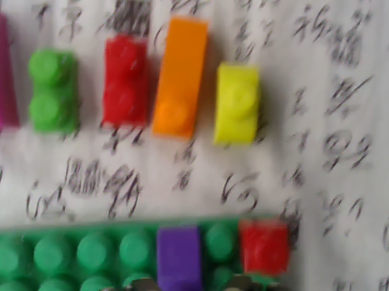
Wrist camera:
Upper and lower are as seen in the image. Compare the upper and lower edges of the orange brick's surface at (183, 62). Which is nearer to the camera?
Lower.
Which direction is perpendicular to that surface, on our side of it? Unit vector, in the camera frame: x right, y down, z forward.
[0.12, -0.29, -0.95]
